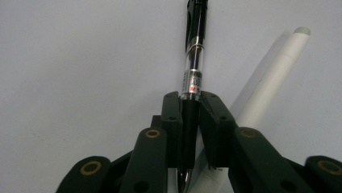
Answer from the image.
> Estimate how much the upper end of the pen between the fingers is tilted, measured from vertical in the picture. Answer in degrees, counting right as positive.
3
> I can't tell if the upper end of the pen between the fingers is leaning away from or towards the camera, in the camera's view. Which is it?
away
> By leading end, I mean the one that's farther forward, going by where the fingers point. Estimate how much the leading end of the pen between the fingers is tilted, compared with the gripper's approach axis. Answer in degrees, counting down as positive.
-59
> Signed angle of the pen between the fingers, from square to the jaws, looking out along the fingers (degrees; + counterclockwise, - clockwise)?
-5
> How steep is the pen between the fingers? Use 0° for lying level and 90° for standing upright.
4 deg
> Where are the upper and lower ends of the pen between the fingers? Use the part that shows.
[196, 0] and [186, 192]
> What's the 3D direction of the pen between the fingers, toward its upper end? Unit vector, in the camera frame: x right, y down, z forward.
x=0.08, y=-0.97, z=0.23
